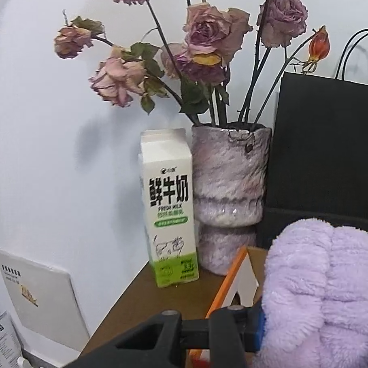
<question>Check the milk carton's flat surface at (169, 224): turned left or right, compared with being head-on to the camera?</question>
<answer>Right</answer>
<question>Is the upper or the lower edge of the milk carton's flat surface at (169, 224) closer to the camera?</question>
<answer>Upper</answer>
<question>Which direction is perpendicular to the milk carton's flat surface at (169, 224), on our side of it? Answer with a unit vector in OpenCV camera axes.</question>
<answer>x=0.25, y=0.24, z=-0.94</answer>
